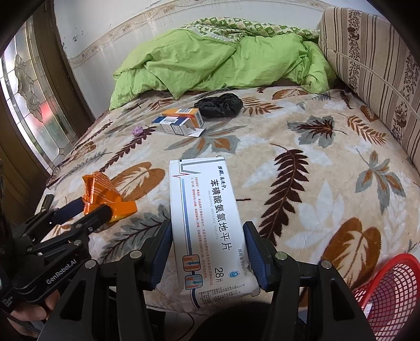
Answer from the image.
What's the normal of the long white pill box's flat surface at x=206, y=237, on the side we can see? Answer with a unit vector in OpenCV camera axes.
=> (0.01, -0.59, -0.81)
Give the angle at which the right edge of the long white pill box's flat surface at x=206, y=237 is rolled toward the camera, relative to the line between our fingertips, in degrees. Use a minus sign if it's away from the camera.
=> 1
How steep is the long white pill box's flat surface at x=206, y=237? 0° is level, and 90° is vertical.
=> 15°
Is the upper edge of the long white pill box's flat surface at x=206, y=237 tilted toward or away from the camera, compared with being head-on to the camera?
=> away from the camera
